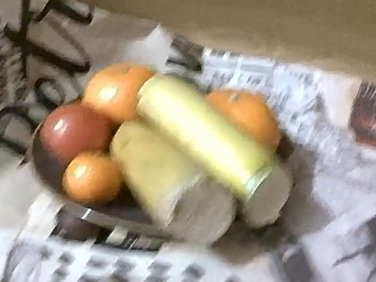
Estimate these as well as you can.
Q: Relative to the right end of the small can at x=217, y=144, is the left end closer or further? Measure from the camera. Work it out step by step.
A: Ends: left x=144, y=83; right x=284, y=211
Axis, right to left (right, down, forward): (-0.60, -0.55, 0.58)
Result: further
